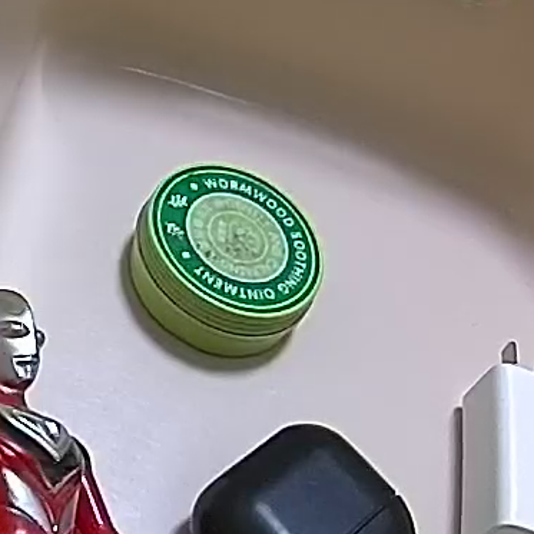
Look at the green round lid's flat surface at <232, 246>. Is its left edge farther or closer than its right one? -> Closer.
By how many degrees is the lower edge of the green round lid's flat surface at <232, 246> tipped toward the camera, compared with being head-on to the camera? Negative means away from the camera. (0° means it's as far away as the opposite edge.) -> 37
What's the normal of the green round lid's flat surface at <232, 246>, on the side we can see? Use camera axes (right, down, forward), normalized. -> x=0.35, y=-0.55, z=-0.76
